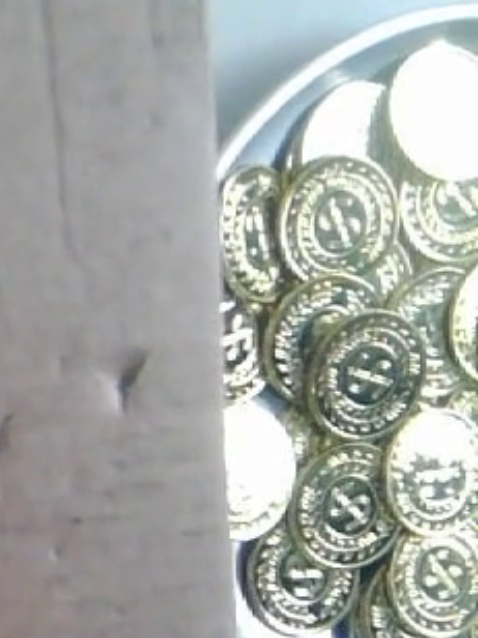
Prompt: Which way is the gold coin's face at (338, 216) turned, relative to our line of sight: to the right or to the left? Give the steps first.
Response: Normal (right, down, forward): x=0.62, y=0.02, z=-0.78
Result: To the right

